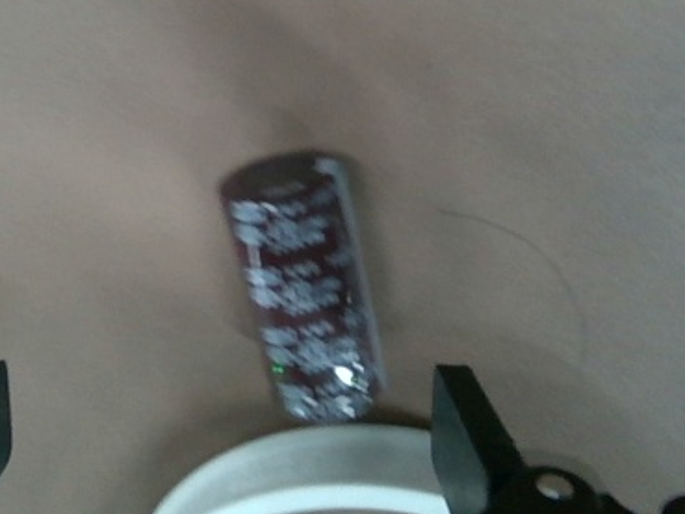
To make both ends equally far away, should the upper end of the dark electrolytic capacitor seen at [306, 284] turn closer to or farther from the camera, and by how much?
Turn it 30 degrees farther from the camera
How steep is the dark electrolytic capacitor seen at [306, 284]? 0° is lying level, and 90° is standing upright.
2 degrees
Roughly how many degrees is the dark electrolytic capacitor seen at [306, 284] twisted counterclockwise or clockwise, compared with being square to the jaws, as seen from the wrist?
10 degrees CCW
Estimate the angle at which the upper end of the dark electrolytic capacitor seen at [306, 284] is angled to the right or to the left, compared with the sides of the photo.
11 degrees left
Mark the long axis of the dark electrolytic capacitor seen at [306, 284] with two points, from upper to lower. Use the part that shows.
[281, 155] and [334, 423]
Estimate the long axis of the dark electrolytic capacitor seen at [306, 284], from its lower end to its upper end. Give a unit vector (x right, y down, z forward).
(-0.15, -0.88, -0.45)
